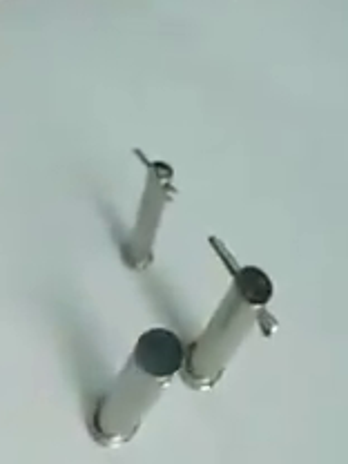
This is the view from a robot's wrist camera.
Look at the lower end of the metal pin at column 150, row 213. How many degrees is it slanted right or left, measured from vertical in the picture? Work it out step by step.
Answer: Ends: lower column 132, row 267; upper column 165, row 158
Result: left by 17°
